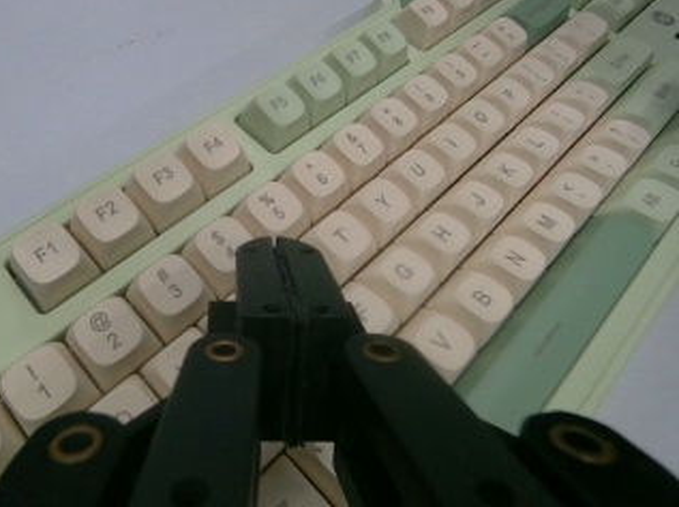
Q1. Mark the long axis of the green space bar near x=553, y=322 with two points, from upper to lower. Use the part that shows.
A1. x=632, y=216 and x=481, y=417

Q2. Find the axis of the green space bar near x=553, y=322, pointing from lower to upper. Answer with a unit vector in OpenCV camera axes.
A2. x=0.62, y=-0.56, z=0.54

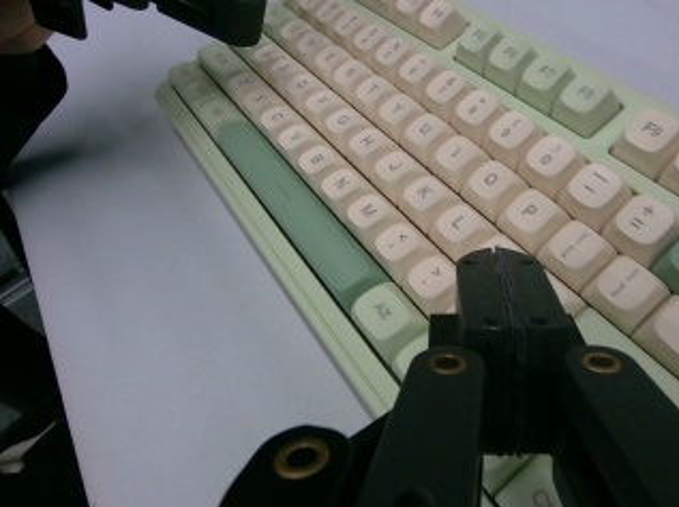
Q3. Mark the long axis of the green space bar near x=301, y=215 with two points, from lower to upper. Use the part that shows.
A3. x=369, y=295 and x=226, y=125

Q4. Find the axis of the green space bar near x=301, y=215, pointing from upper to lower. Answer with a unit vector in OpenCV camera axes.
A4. x=0.49, y=0.59, z=-0.64

